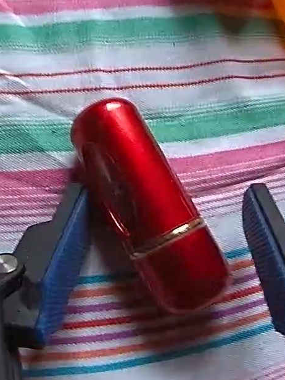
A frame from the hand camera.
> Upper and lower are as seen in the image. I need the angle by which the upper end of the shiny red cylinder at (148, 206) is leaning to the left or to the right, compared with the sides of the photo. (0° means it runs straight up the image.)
29 degrees left
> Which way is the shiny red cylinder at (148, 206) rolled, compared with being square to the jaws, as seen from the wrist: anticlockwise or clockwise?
anticlockwise
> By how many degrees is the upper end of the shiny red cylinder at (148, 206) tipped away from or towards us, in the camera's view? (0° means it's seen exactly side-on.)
6 degrees away
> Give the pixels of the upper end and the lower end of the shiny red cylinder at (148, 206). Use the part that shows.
(94, 103) and (205, 306)
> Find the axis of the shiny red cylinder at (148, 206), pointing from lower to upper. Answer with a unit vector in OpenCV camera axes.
(-0.47, -0.87, 0.13)
